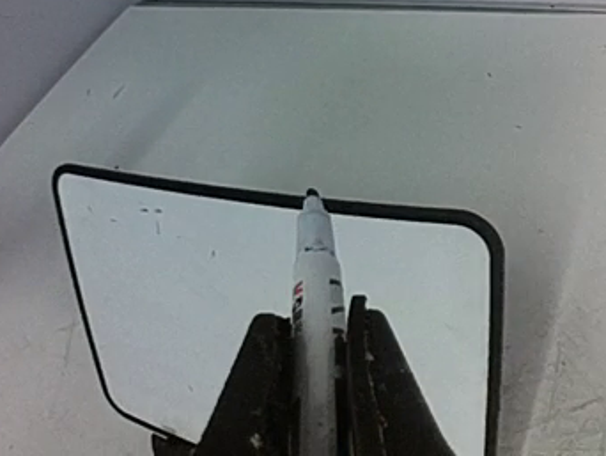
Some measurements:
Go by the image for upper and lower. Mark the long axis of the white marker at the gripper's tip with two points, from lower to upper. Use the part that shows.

<316, 455> and <319, 190>

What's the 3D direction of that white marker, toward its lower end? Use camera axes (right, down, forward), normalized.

[-0.03, 0.50, -0.87]

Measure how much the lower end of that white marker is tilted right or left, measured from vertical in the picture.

1° left

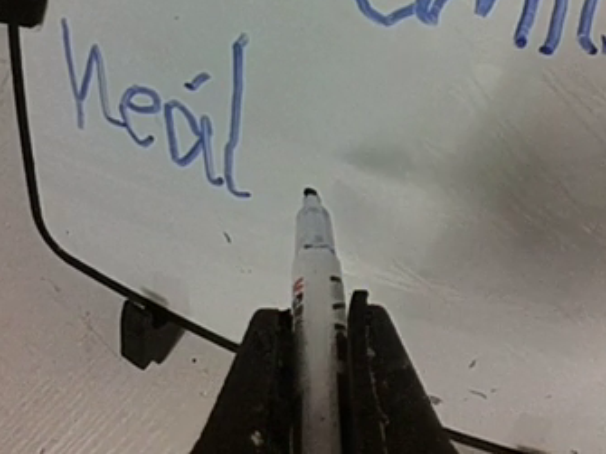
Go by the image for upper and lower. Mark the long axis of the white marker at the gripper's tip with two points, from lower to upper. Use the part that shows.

<320, 453> and <314, 188>

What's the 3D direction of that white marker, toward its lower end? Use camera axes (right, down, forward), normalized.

[-0.01, 0.36, -0.93]

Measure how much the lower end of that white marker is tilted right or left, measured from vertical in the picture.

1° right

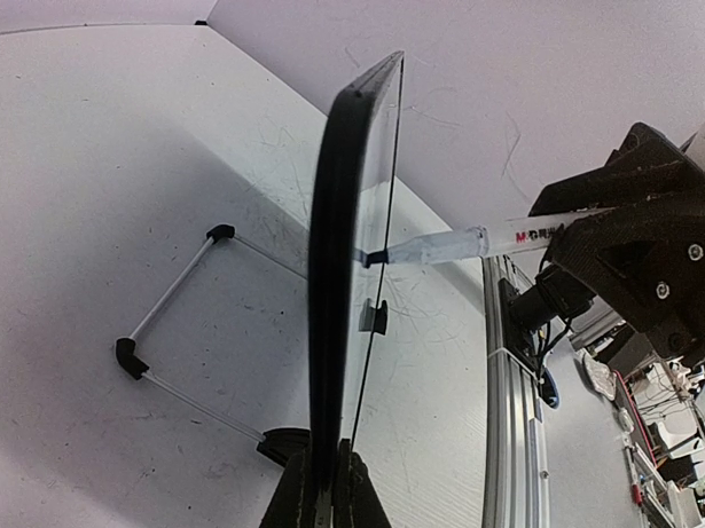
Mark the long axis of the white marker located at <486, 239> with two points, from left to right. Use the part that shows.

<364, 263> and <609, 215>

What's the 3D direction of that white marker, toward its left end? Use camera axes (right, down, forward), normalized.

[-0.98, 0.19, 0.00]

